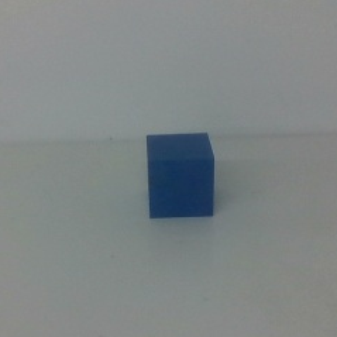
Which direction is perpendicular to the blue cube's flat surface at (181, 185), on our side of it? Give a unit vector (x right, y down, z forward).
[0.02, 0.50, -0.86]
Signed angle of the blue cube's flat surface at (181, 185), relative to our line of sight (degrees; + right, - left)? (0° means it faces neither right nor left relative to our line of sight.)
2
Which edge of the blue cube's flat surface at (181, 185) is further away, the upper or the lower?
lower
